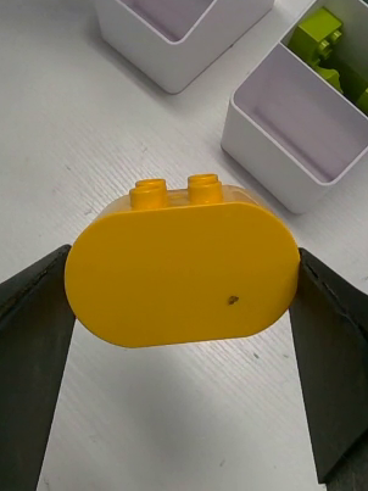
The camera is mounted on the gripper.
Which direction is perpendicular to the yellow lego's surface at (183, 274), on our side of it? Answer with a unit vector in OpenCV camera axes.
(0.01, 0.27, -0.96)
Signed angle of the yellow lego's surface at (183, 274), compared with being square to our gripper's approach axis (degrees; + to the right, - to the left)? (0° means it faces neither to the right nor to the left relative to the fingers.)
4
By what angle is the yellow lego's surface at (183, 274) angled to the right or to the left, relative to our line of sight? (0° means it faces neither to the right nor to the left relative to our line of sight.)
0°
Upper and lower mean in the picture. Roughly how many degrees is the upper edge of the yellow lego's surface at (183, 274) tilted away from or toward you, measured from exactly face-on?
19° toward
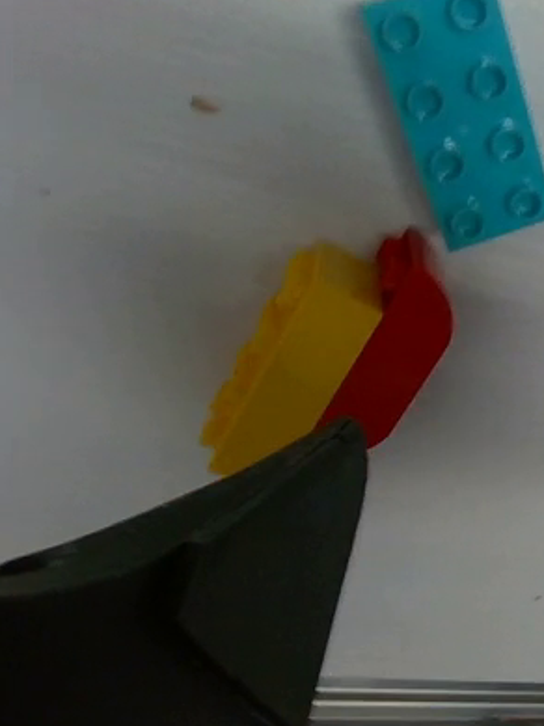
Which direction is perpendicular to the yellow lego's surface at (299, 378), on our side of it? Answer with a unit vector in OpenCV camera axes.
(-0.15, 0.39, -0.91)
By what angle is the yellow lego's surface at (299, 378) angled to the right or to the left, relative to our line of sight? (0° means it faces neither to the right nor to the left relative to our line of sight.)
8° left
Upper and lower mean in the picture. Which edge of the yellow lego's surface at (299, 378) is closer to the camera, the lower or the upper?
upper
